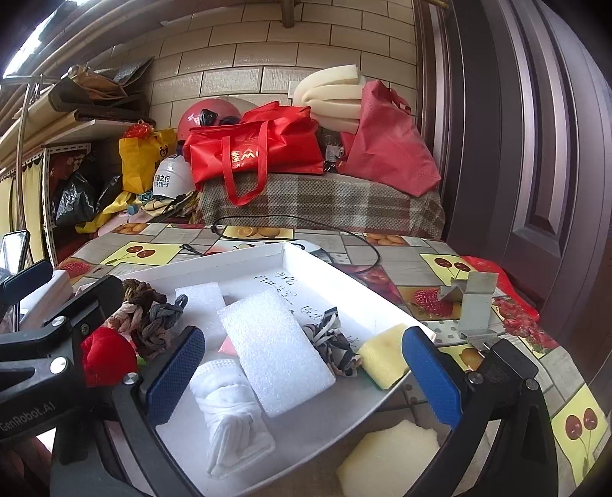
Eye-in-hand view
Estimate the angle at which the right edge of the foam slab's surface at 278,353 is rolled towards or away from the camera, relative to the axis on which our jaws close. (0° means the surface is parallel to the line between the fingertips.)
Away by 1 degree.
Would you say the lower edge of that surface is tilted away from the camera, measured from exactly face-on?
No.
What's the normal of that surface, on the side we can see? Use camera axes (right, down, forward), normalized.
(0.03, -0.58, -0.81)
